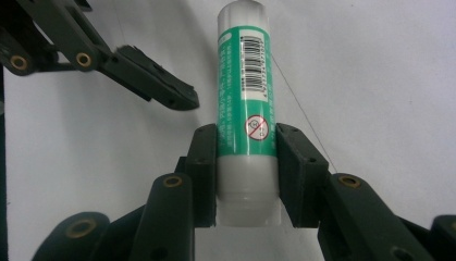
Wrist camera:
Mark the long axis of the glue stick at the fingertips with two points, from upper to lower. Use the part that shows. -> 244,0 and 248,225
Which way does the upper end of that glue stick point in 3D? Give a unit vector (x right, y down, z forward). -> x=0.00, y=-0.97, z=0.25
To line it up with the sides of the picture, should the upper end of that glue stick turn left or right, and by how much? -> turn it 1 deg right
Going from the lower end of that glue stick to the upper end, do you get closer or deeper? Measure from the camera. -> deeper
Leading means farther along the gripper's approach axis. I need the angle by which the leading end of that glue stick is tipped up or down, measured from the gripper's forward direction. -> 58 deg up
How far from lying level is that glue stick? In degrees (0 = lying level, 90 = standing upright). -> 2 deg
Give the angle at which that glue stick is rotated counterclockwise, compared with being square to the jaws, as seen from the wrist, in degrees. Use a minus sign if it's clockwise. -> 0
